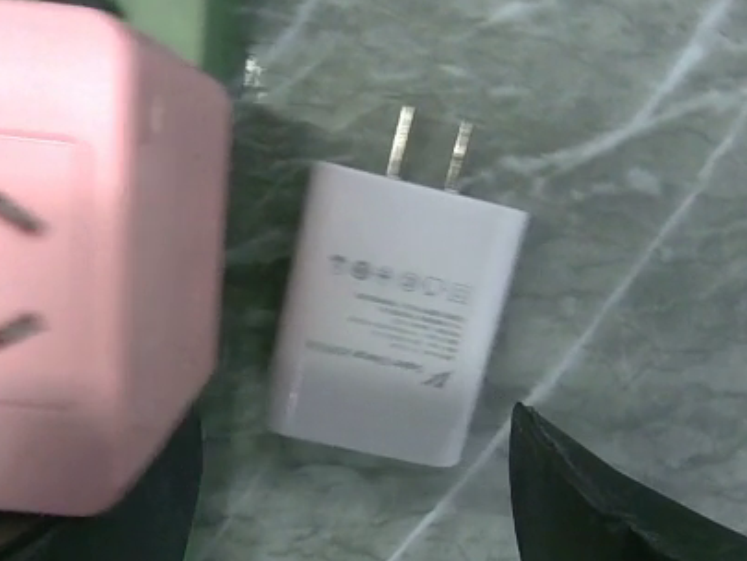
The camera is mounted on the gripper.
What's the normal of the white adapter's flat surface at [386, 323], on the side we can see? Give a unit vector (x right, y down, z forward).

(0.04, 0.13, -0.99)

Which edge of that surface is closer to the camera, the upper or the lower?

Upper

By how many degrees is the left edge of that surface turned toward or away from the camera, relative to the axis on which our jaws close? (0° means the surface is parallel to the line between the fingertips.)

Toward by 3°

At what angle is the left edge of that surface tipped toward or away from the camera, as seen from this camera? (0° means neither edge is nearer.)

Toward by 3°

